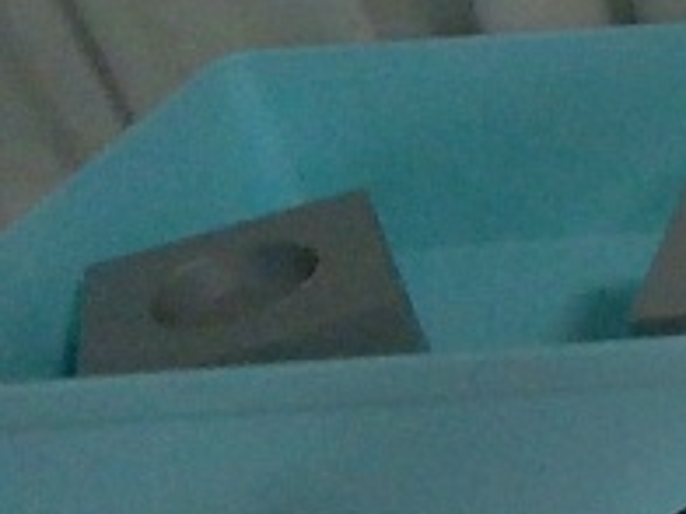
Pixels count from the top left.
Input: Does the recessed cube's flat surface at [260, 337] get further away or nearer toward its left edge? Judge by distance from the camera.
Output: further away
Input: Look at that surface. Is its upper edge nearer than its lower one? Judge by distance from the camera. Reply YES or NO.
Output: NO
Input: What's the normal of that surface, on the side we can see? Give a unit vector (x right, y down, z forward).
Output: (-0.31, -0.83, -0.47)
